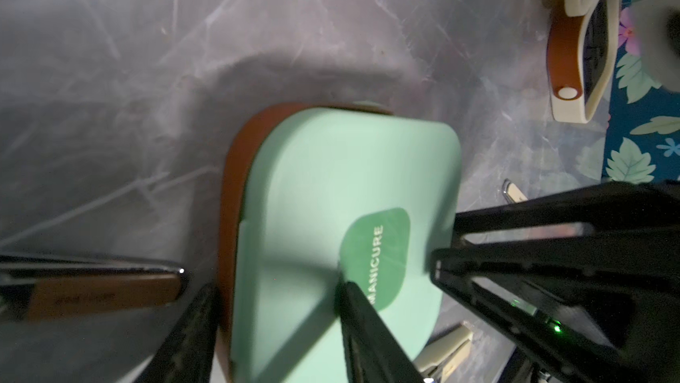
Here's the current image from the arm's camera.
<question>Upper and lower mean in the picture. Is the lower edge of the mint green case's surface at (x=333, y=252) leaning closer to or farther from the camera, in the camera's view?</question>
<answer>farther</answer>
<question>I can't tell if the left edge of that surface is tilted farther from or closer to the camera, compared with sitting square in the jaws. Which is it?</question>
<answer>closer</answer>
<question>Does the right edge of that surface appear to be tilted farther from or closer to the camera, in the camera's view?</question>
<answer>farther</answer>
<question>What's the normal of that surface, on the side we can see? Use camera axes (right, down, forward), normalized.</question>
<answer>x=0.67, y=0.26, z=-0.69</answer>
